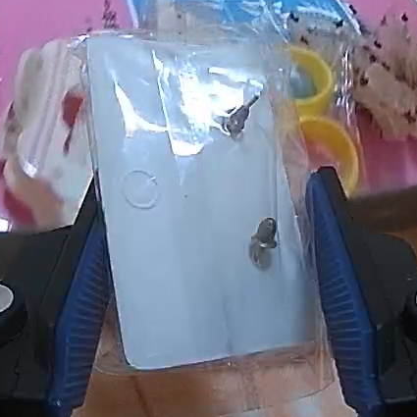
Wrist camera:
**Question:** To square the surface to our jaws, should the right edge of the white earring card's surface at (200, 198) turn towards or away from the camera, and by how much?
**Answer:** turn it towards the camera by 17°

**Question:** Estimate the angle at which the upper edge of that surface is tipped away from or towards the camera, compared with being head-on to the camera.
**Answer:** away by 19°

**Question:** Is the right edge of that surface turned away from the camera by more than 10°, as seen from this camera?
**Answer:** yep

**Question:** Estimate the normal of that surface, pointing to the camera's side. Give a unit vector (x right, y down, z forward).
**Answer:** x=0.31, y=-0.29, z=-0.90

